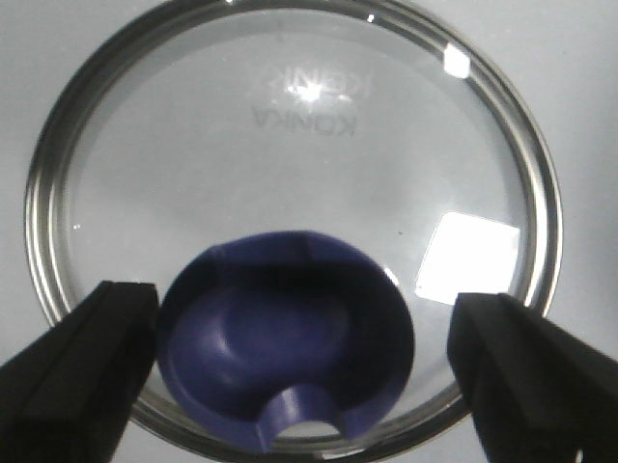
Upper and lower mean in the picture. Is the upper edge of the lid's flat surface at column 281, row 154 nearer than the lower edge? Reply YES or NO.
YES
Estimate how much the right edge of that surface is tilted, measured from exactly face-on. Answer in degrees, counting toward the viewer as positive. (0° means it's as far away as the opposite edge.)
5
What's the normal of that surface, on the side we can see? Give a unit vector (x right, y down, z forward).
(-0.03, 0.33, -0.94)
